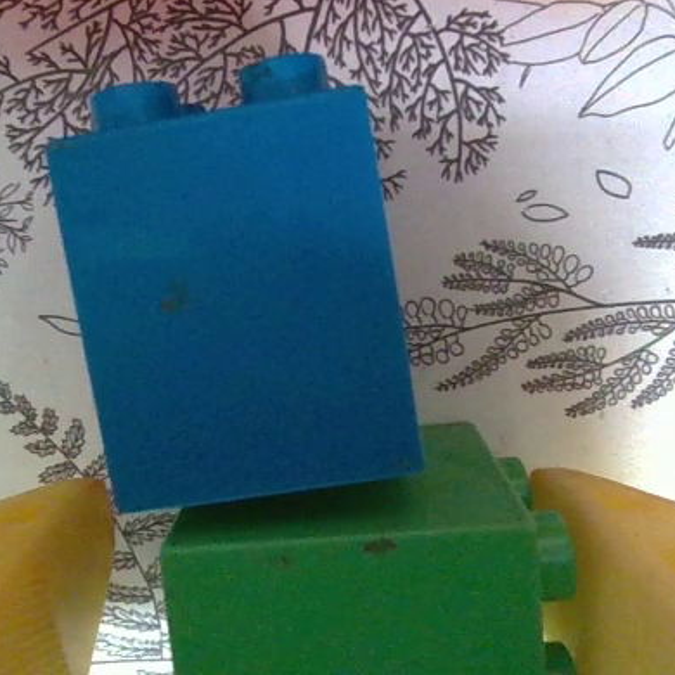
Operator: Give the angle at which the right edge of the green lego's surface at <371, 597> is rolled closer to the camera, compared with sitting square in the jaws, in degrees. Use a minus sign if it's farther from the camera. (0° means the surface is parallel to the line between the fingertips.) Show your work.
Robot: Normal (right, down, forward): [0.00, 0.15, -0.99]
Line between the fingertips: [1.00, -0.02, 0.03]
Result: 2
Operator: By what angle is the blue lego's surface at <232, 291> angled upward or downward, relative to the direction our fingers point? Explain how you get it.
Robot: Normal (right, down, forward): [0.00, 0.21, -0.98]
Fingers: [-0.04, -0.53, 0.84]
Result: up by 20 deg
